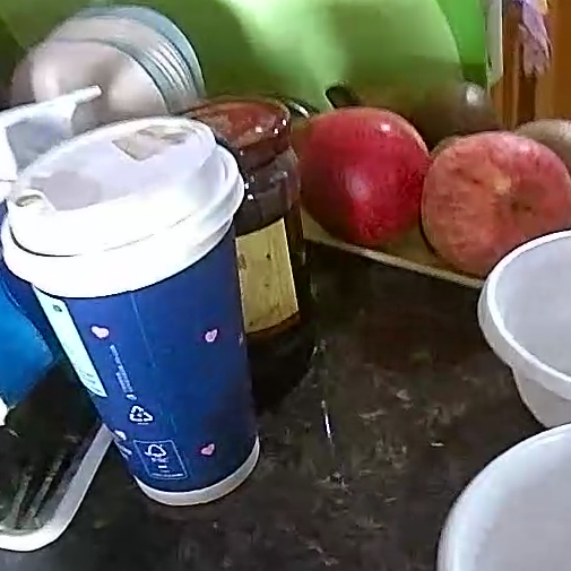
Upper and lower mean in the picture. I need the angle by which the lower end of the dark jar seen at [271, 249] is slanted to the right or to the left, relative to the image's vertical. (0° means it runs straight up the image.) 5 degrees right.
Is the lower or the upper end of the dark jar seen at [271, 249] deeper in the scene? Lower.
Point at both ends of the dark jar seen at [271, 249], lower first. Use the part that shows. [288, 404] and [258, 94]
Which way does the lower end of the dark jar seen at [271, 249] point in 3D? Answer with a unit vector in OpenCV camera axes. (0.09, 0.87, 0.48)
